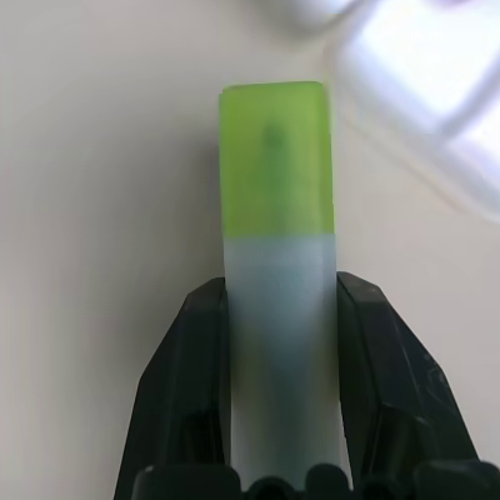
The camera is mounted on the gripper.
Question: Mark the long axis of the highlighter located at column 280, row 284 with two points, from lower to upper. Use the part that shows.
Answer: column 289, row 488 and column 271, row 83

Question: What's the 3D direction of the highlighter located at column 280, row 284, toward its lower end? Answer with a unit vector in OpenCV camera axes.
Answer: [0.05, 1.00, -0.03]

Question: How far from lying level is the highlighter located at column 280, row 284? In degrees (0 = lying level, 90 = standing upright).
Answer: 5 deg

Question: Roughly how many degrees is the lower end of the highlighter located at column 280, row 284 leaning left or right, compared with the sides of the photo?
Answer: right by 3 deg

